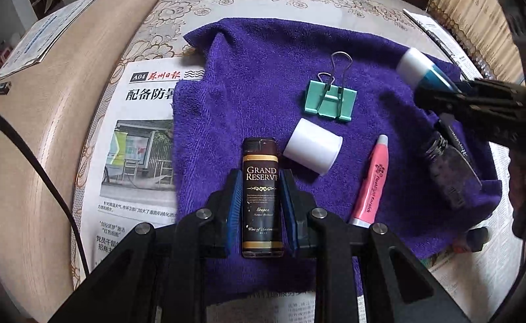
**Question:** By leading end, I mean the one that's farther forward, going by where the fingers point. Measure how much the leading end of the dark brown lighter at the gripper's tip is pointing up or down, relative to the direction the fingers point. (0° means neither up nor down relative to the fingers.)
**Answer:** 41 degrees up

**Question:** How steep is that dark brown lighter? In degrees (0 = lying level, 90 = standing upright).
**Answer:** 3 degrees

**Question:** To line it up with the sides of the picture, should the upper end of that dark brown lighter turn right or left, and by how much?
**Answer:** Turn it 1 degree right

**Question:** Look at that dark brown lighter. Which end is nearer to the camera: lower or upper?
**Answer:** Lower

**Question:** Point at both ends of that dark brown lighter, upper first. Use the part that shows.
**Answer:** (259, 137) and (262, 257)

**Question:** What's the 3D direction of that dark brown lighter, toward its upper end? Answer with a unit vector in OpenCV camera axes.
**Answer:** x=-0.03, y=-0.92, z=0.39

